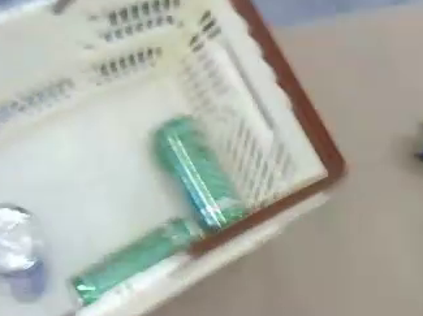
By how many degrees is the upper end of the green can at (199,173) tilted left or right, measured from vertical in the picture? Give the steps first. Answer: Ends: upper (167,122); lower (232,224)
Result: Left by 32°.
